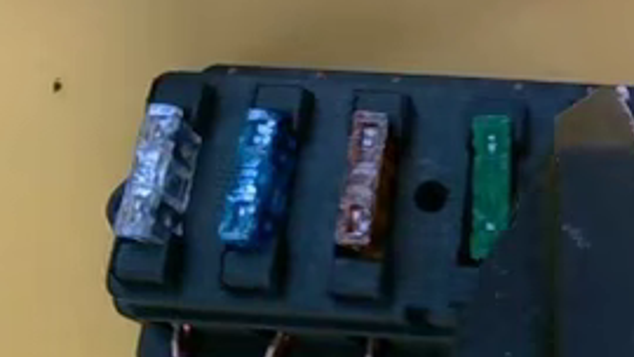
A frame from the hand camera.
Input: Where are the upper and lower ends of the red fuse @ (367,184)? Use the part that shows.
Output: (375,111) and (359,259)
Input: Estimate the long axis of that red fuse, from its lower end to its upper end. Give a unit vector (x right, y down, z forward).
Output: [0.11, -0.94, 0.32]
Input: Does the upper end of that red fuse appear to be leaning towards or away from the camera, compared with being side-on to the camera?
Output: away from the camera
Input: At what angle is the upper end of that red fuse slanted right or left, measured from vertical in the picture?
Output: 6 deg right
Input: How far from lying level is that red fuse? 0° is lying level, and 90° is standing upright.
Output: 7 deg
